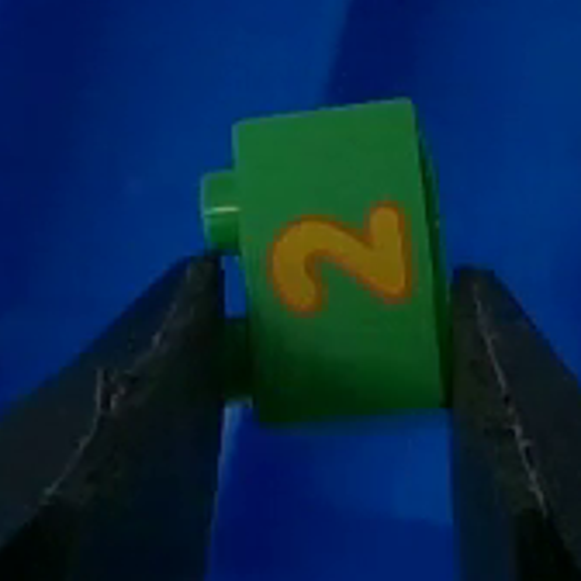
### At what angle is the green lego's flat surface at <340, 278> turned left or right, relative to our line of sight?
left by 4°

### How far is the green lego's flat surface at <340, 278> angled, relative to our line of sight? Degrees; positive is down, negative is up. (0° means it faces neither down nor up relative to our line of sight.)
-1

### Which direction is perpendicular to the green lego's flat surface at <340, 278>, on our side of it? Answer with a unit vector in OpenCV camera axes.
(-0.10, -0.01, -0.99)

